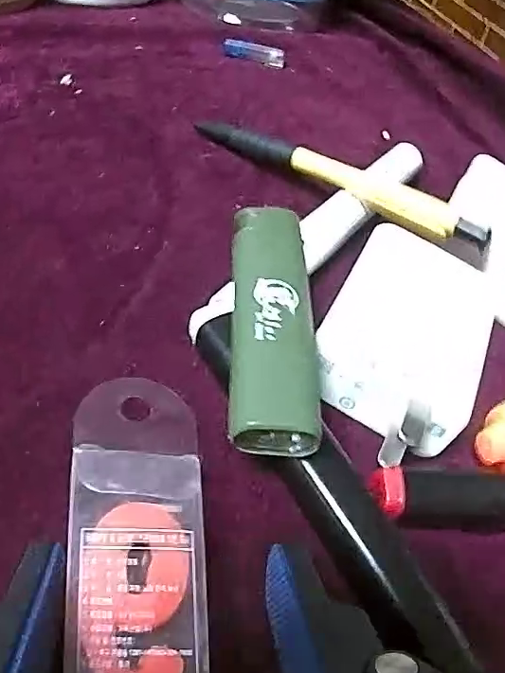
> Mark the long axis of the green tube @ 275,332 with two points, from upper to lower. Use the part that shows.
270,207 and 276,456
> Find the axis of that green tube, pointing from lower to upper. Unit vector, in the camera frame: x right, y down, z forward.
(0.01, -0.76, 0.65)
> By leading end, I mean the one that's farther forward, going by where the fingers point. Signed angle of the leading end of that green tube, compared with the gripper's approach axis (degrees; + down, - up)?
-42
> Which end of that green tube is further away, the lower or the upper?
upper
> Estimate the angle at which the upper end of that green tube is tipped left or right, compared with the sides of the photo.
left by 2°
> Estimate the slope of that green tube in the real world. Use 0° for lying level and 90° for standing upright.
0°
